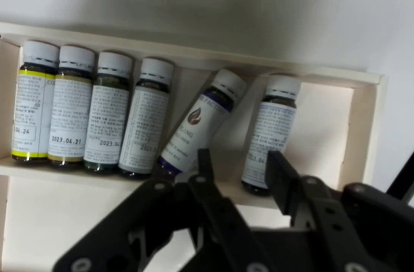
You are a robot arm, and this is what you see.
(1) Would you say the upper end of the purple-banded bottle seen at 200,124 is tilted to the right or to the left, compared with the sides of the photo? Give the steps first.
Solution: Ends: upper 235,74; lower 166,173
Result: Right.
